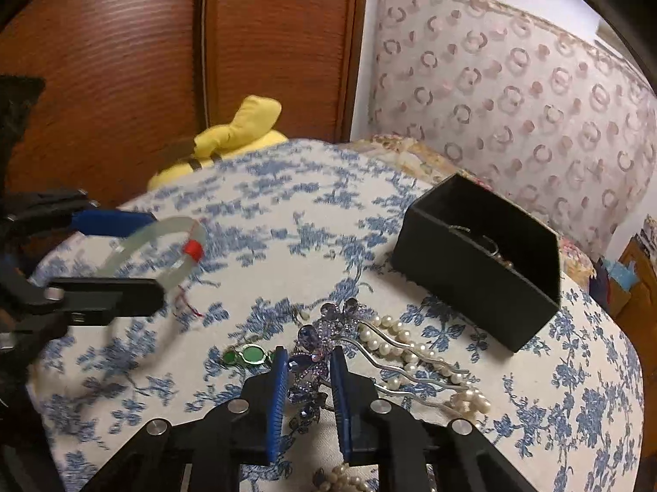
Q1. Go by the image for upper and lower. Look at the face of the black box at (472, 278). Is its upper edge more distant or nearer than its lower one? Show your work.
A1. Normal (right, down, forward): x=-0.65, y=0.45, z=-0.61
Result: nearer

